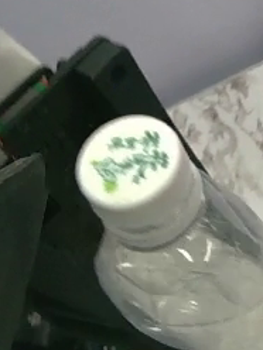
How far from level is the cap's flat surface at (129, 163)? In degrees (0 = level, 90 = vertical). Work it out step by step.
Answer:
Normal (right, down, forward): [-0.31, -0.40, -0.86]
Up: [-0.41, -0.49, -0.77]
Result: 10°.
